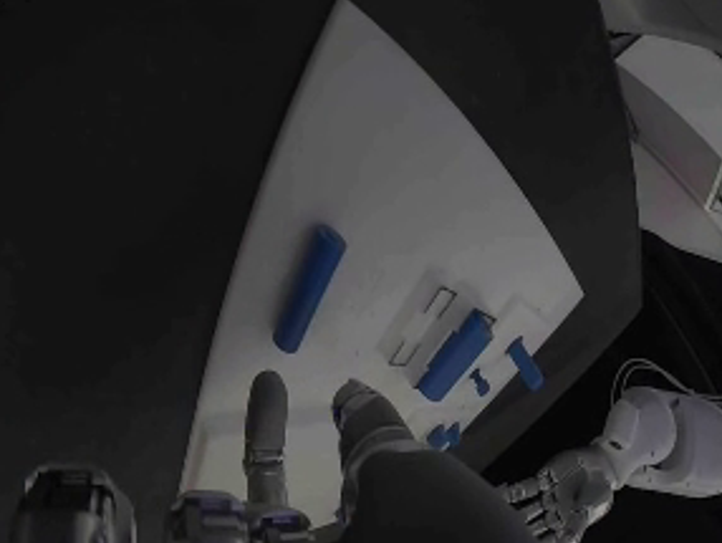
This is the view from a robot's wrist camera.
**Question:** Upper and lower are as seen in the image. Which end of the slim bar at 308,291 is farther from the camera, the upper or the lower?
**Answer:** lower

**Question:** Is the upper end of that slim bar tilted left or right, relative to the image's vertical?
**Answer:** right

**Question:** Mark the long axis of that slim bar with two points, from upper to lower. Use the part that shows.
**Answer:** 335,231 and 283,350

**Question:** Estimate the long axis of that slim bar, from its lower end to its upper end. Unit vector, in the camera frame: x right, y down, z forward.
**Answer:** [0.51, -0.80, -0.33]

